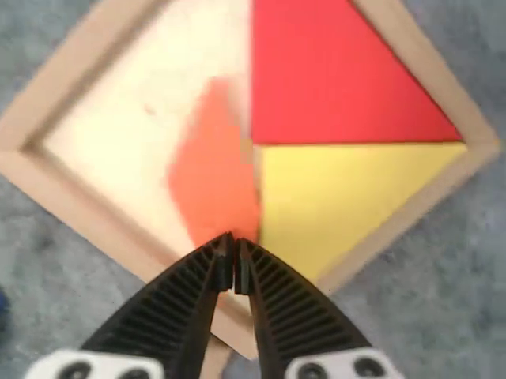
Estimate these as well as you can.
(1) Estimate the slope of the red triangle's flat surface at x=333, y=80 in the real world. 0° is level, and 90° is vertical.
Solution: 3°.
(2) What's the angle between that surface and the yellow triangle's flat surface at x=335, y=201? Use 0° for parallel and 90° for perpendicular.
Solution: 2°.
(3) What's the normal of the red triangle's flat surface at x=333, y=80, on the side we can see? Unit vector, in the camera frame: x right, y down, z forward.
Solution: x=0.06, y=0.28, z=-0.96
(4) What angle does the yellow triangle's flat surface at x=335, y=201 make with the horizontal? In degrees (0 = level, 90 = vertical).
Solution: 2°.
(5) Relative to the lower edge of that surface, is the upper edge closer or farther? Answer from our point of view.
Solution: Closer.
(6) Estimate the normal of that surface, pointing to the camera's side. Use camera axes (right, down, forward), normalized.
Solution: x=0.06, y=0.32, z=-0.95
